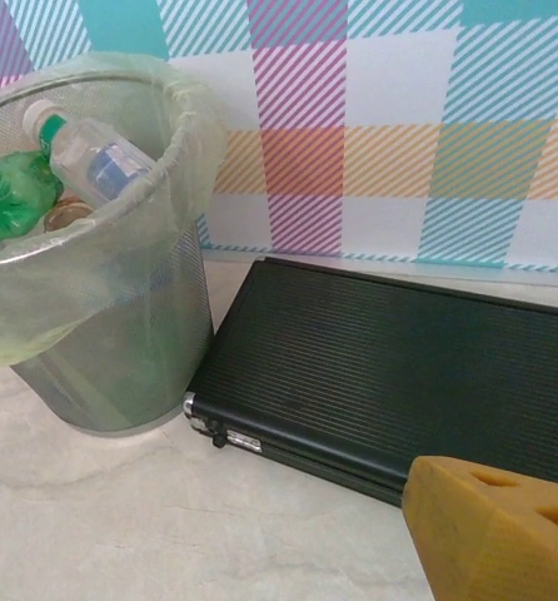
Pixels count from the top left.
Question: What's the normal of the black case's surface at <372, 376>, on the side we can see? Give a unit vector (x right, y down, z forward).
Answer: x=-0.07, y=-0.64, z=-0.76

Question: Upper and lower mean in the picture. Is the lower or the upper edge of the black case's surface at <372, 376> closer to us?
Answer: lower

